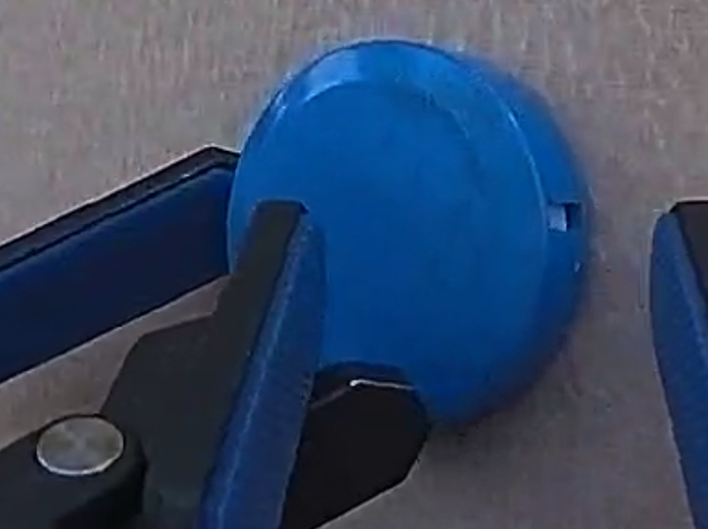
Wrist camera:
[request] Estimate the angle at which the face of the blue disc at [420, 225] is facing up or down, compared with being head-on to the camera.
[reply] down by 4°
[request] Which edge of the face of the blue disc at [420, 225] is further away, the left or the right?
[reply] left
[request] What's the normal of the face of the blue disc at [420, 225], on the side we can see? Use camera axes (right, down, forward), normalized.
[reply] (-0.51, 0.09, -0.85)
